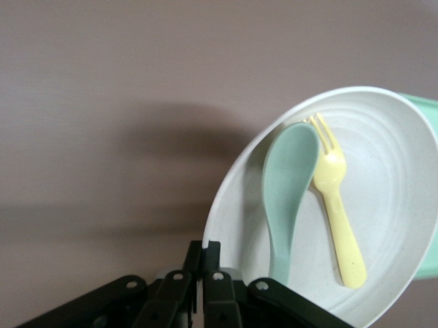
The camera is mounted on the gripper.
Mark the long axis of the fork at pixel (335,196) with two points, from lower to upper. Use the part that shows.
(352,288) and (320,112)
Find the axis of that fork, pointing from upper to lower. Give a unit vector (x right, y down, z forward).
[0.30, 0.91, 0.30]
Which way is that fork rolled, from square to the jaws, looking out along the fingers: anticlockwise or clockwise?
Anticlockwise
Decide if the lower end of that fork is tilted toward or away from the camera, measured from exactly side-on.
Away from the camera
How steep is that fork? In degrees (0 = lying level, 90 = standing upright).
3 deg
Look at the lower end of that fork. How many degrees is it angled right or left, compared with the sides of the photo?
10 deg right
